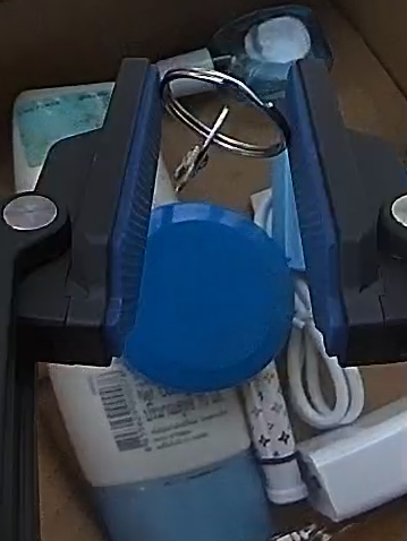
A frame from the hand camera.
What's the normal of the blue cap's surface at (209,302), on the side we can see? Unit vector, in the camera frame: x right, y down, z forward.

[0.29, -0.08, -0.95]

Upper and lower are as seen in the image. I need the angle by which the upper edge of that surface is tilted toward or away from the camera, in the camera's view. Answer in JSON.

{"direction": "away", "degrees": 2}

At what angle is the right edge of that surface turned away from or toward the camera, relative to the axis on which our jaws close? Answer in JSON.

{"direction": "away", "degrees": 17}

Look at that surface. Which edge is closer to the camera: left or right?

left

